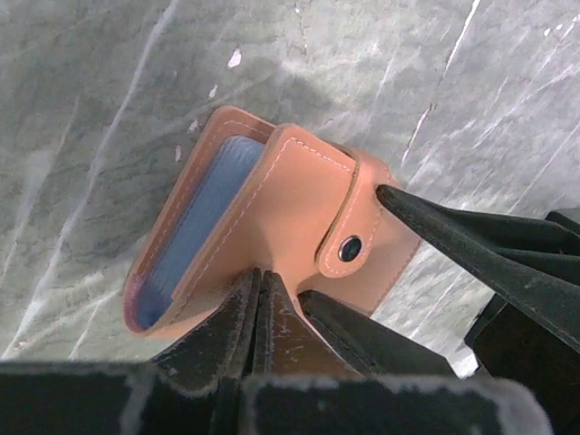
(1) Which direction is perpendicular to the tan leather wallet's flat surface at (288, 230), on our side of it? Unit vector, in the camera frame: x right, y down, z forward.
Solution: [0.54, 0.55, -0.64]
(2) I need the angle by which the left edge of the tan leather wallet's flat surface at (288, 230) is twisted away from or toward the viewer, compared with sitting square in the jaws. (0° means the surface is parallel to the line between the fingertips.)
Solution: 33° toward the viewer.
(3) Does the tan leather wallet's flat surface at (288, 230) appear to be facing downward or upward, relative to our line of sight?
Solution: Downward.
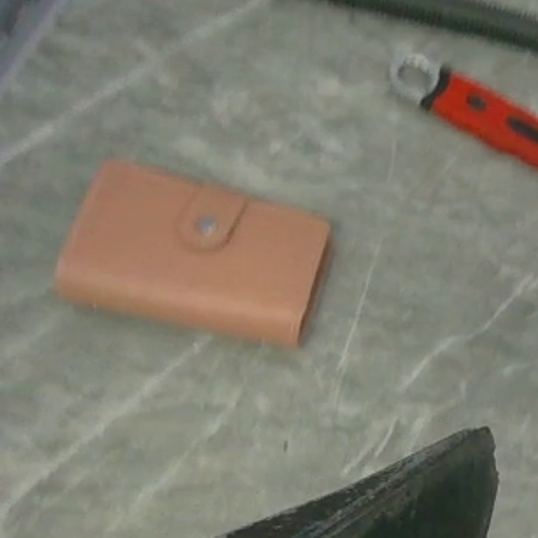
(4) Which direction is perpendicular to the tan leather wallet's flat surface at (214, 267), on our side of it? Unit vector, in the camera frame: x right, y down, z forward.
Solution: [-0.05, -0.32, -0.95]
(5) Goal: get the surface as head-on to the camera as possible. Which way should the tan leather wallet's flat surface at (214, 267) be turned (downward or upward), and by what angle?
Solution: Turn it 19° downward.
